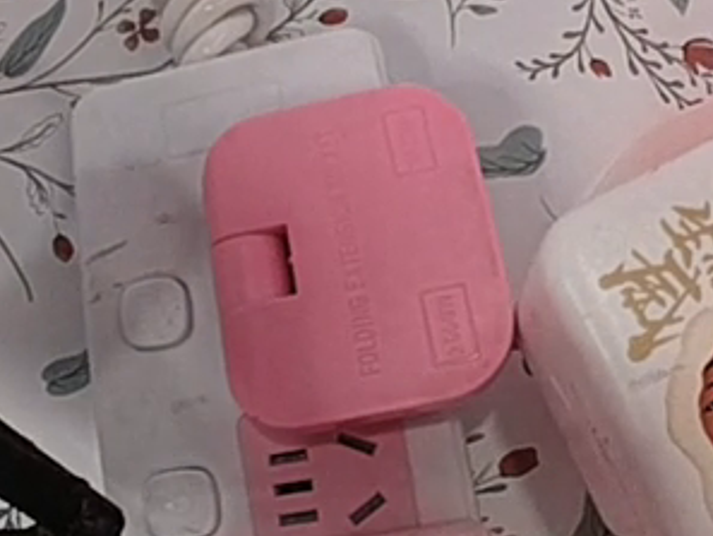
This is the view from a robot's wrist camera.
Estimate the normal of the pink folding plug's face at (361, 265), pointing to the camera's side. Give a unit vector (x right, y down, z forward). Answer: [-0.15, -0.27, -0.95]
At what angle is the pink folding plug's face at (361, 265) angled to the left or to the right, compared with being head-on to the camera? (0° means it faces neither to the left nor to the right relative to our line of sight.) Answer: left by 9°
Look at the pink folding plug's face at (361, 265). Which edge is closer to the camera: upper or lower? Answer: lower
